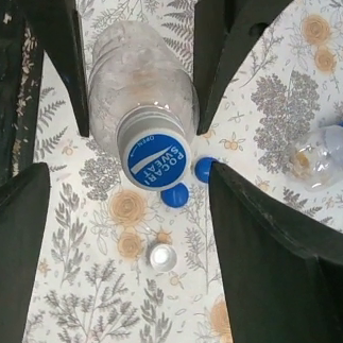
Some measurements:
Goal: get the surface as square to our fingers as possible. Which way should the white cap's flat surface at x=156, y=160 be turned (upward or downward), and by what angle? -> turn it down by 32°
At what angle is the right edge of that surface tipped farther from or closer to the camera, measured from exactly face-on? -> farther by 6°
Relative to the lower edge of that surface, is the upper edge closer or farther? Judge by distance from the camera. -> closer
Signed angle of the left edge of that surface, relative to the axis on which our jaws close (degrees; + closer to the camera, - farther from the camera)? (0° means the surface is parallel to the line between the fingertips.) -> 3
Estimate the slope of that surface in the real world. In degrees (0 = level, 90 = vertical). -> 25°
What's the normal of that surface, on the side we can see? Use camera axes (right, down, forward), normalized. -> x=0.13, y=0.43, z=-0.89
